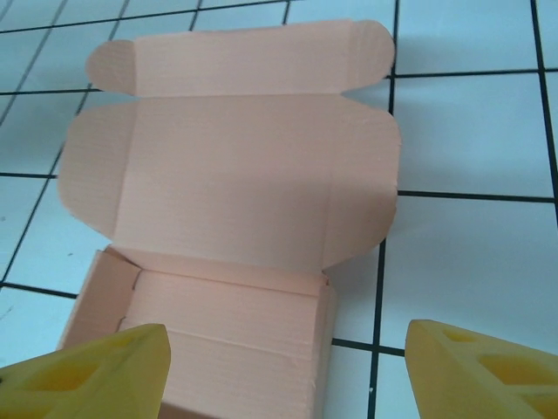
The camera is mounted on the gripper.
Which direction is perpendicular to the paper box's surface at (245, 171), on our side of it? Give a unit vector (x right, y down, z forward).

[-0.30, -0.12, -0.95]

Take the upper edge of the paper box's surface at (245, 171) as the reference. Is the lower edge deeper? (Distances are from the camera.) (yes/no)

No

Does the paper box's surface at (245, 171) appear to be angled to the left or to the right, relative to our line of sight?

Left

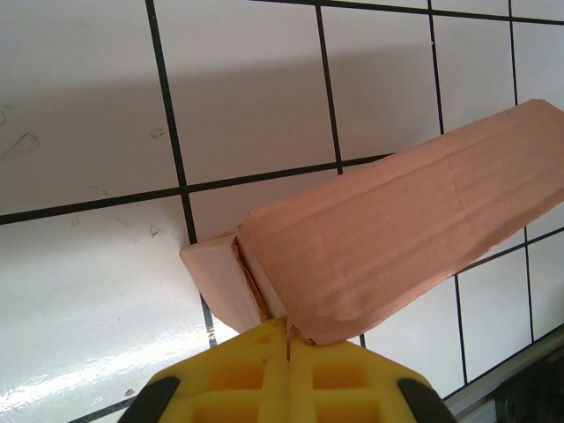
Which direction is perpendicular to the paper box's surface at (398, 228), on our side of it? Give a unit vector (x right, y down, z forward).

[0.21, -0.50, -0.84]

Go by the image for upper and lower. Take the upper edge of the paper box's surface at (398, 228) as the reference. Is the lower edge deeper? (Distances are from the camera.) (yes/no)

No

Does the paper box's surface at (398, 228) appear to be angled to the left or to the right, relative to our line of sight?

Right

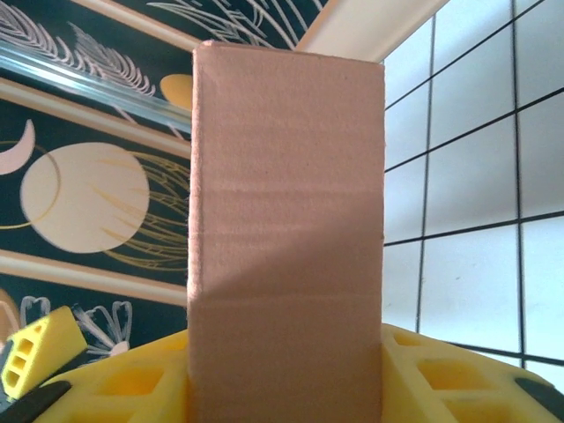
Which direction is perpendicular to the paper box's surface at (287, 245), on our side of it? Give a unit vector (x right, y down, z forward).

[0.17, -0.02, -0.98]

